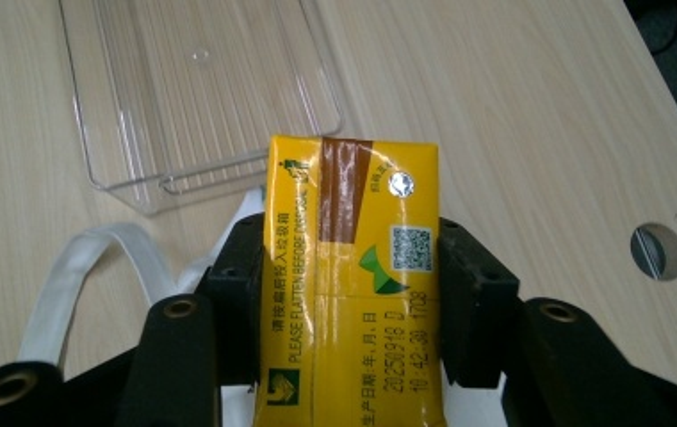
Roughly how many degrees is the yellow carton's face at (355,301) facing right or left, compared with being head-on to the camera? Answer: right by 8°
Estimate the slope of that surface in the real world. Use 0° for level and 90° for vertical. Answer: 4°
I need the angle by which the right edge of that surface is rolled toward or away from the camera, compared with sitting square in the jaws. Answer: 0°
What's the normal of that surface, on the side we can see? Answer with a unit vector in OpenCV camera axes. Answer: (0.10, -0.21, -0.97)
